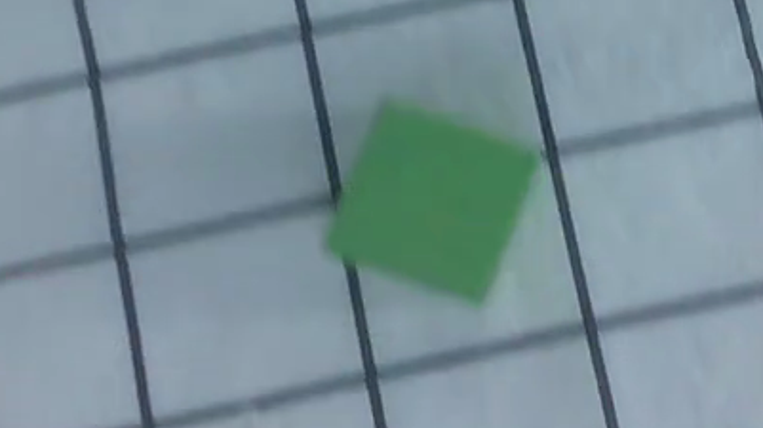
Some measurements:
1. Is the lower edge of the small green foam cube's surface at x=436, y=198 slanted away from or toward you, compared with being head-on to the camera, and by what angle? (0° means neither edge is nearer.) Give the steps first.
Normal (right, down, forward): [-0.08, 0.02, -1.00]
Result: 0 deg
